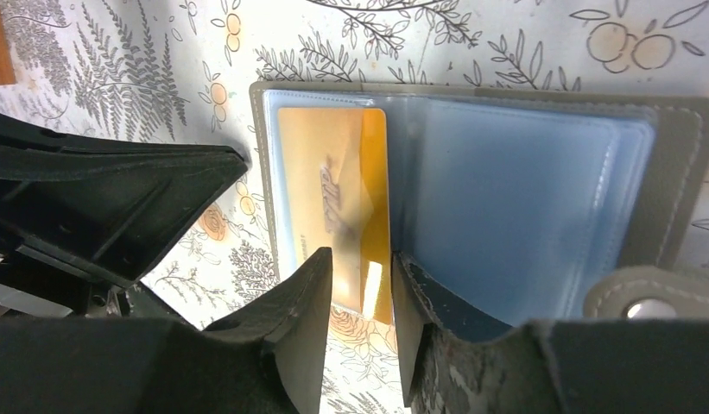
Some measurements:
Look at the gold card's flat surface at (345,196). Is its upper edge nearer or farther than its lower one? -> nearer
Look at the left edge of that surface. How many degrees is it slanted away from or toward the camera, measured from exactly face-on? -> away by 42 degrees
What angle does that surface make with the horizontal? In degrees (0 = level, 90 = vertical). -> 2 degrees
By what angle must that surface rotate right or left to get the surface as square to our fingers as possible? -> turn it right by 40 degrees
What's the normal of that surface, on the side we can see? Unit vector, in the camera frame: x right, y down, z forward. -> (-0.62, 0.29, -0.73)
